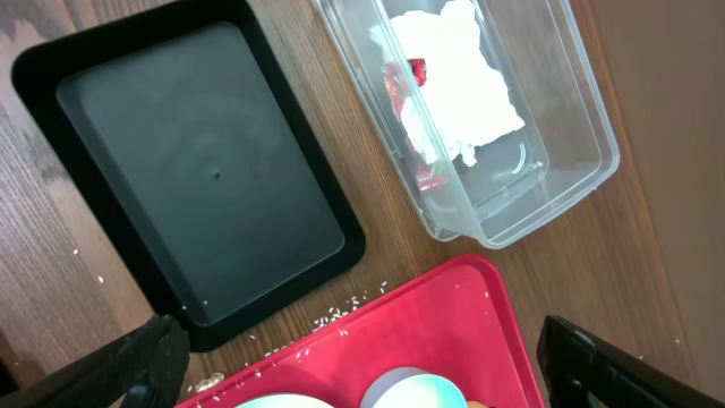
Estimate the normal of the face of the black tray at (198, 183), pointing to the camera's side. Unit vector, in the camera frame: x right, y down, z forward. [0.32, 0.01, -0.95]
